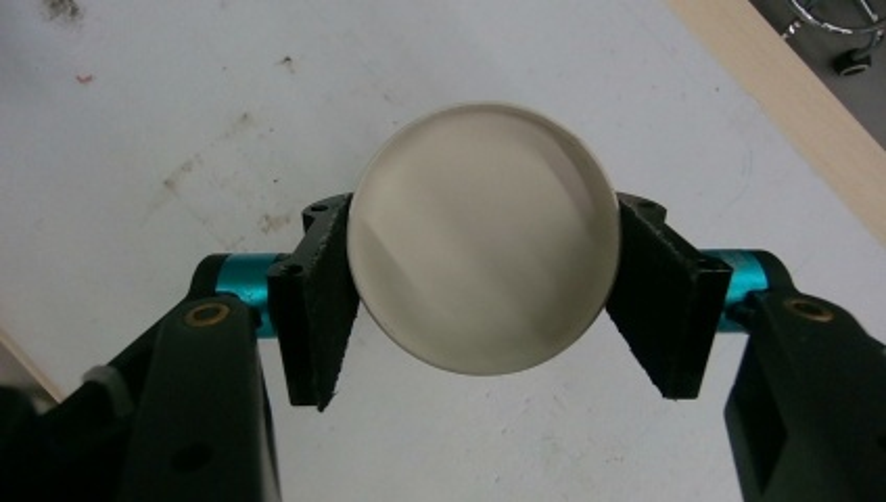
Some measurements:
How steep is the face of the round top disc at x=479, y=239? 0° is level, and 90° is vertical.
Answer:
7 degrees.
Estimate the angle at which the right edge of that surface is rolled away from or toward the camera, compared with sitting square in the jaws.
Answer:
2 degrees toward.
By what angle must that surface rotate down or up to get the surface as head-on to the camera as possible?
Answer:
Turn it 2 degrees down.
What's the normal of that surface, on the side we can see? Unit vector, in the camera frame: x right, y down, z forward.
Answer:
x=-0.03, y=0.00, z=-1.00
